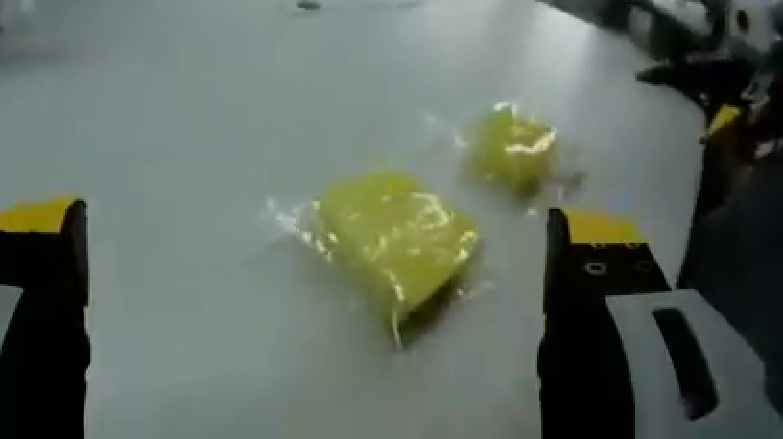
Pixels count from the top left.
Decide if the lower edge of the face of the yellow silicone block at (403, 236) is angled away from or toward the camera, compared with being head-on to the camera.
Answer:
Toward
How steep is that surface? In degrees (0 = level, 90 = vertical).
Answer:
2 deg
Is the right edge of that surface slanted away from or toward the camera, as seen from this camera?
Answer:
Away
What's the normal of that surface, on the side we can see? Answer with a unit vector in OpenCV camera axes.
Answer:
x=0.26, y=-0.62, z=-0.74
